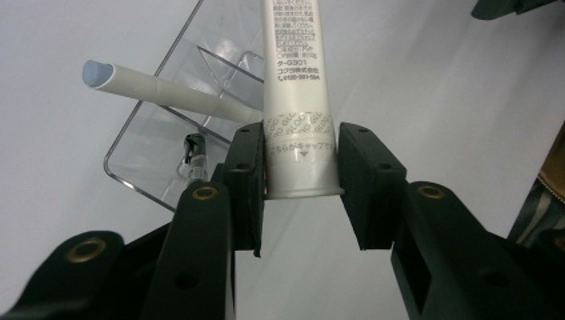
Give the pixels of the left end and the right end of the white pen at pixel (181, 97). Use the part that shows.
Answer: (82, 71) and (262, 118)
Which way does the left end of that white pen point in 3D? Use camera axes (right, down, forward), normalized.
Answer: (-0.43, 0.00, -0.90)
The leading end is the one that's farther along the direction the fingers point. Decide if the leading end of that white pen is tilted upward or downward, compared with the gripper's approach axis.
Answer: Downward
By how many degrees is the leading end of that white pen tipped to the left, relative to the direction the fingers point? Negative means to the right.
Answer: -27
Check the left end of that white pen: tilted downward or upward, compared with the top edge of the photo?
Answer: Upward
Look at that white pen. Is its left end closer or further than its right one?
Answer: Closer
